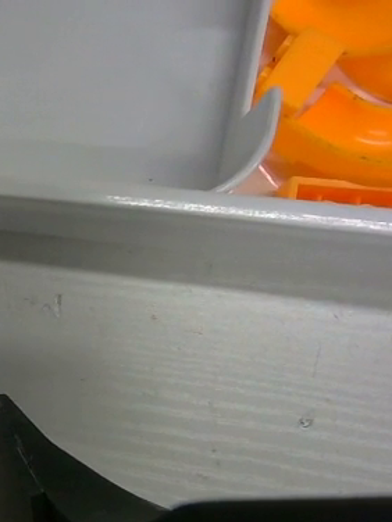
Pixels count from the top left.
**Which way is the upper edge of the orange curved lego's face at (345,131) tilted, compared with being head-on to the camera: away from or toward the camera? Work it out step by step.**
Normal (right, down, forward): (0.26, -0.18, -0.95)
Result: Away.

